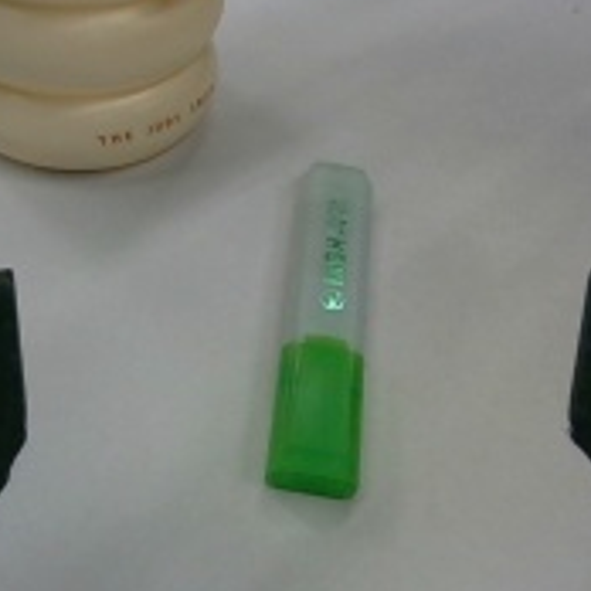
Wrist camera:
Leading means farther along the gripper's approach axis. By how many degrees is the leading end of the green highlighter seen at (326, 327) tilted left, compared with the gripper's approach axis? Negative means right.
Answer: -9
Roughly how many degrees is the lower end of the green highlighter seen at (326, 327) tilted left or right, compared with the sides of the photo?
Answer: left by 4°
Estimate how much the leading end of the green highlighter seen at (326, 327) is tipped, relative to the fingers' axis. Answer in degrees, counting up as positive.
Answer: 30
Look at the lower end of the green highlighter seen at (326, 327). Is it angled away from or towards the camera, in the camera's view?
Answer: towards the camera
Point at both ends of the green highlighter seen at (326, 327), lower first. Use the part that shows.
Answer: (314, 493) and (337, 165)
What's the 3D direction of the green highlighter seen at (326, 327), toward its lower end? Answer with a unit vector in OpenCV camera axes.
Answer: (-0.08, 0.77, -0.63)
